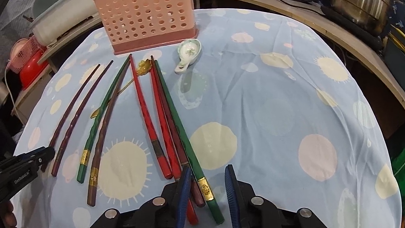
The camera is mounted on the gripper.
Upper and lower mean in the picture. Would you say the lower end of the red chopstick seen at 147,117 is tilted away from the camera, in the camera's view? No.
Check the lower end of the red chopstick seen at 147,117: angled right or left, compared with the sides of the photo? Right.
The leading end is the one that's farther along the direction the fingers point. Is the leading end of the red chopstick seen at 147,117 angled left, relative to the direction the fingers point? Yes.
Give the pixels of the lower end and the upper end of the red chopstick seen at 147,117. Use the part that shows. 169,179 and 130,54
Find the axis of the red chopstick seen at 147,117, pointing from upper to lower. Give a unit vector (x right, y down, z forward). (0.44, 0.68, -0.59)
